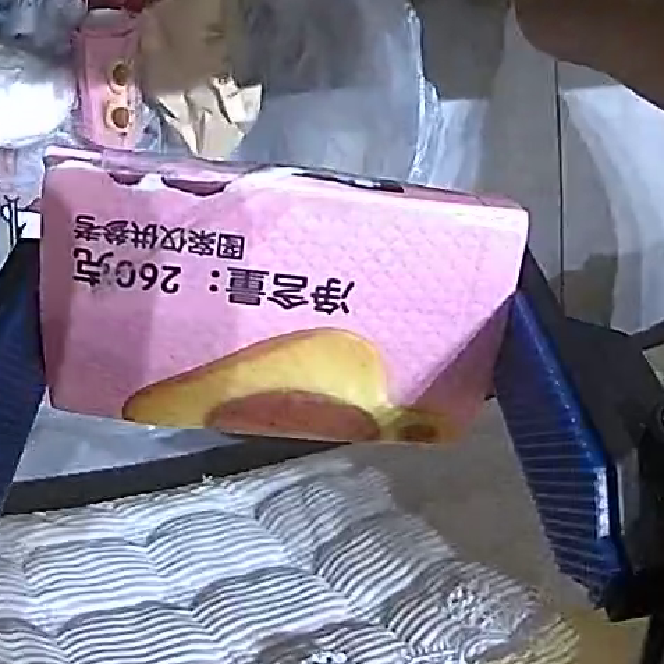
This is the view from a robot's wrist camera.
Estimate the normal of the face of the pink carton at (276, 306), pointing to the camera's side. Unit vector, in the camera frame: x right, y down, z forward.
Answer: [0.06, 0.50, -0.87]
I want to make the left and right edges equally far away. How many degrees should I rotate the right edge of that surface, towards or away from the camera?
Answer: 0 deg
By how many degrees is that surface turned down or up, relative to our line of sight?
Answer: 28 deg down
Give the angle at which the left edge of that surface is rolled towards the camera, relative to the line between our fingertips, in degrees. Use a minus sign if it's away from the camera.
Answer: -1
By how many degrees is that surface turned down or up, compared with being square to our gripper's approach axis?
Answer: 5 deg up
